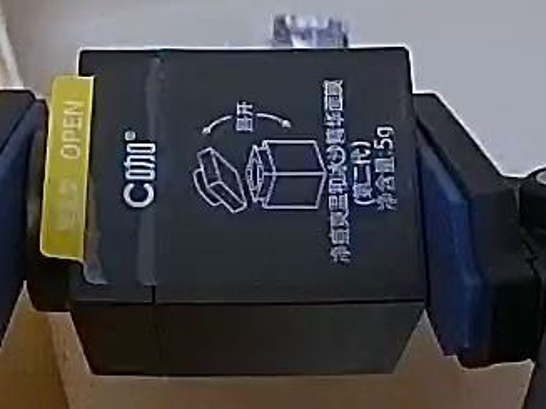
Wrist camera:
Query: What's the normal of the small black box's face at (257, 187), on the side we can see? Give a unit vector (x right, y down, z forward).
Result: (0.02, -0.42, -0.91)
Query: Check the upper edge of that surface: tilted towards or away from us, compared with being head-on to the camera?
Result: Away
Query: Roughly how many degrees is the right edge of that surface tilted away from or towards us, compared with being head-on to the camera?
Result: 1° away
